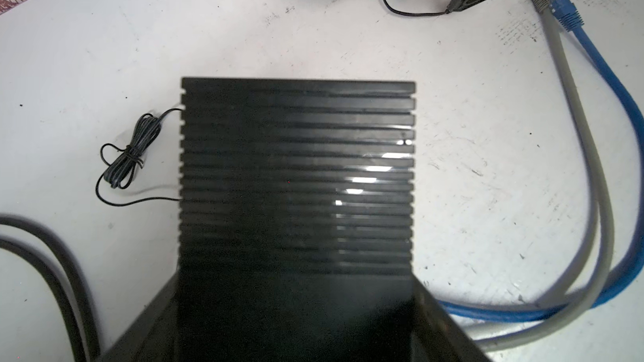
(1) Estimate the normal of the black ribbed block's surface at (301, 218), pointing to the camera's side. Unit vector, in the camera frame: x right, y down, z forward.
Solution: x=0.10, y=0.18, z=-0.98
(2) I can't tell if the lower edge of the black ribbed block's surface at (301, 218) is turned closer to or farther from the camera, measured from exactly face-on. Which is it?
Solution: farther
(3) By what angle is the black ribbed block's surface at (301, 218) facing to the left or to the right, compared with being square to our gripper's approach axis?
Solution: left by 2 deg
